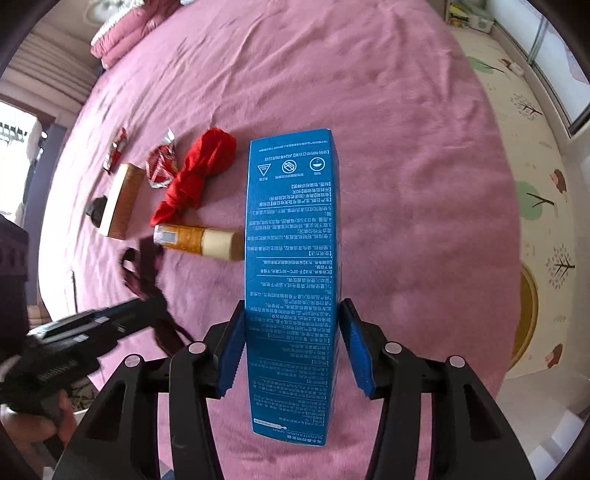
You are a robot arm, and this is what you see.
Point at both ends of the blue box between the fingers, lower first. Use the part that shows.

x=294, y=446 and x=291, y=128

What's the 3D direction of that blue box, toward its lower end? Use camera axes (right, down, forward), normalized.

[0.01, 0.99, -0.11]

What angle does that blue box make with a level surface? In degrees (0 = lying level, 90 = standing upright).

2°

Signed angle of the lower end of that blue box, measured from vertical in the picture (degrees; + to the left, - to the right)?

0

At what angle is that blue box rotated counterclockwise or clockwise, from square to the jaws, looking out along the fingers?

CCW by 1°

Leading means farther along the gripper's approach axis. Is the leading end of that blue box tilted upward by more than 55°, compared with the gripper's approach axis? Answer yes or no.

yes

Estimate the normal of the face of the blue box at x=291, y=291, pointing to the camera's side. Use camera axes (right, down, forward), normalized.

[-0.30, -0.11, -0.95]

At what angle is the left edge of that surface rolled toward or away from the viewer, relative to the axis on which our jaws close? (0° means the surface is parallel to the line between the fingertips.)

away by 18°

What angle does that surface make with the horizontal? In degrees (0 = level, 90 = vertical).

2°

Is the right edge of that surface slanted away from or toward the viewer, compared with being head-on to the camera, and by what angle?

toward by 18°

